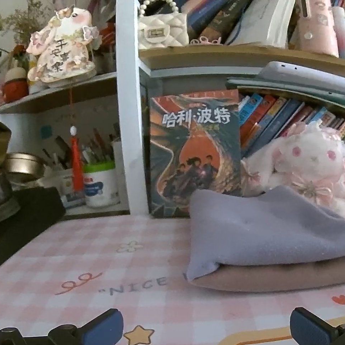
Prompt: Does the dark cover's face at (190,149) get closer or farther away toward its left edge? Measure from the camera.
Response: farther away

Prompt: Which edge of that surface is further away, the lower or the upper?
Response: upper

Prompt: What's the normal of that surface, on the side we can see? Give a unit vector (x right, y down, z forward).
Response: x=-0.31, y=-0.09, z=-0.94

